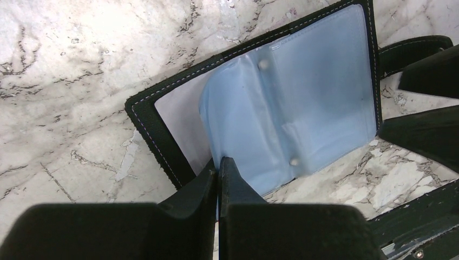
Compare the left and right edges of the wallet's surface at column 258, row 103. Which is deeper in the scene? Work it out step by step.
Normal (right, down, forward): (0.21, 0.33, -0.92)
Result: The right edge.
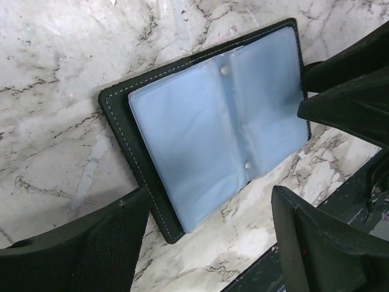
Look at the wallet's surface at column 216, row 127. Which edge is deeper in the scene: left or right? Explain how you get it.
Normal (right, down, forward): (0.56, 0.18, -0.81)
Result: The right edge.
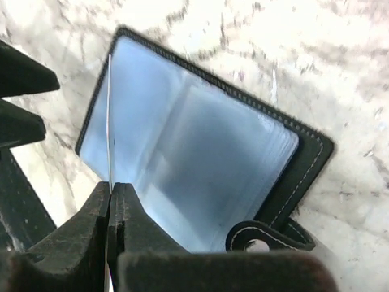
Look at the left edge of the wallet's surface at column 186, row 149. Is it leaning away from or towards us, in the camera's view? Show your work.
Normal (right, down, forward): (-0.61, 0.00, -0.80)
Result: Away from us.
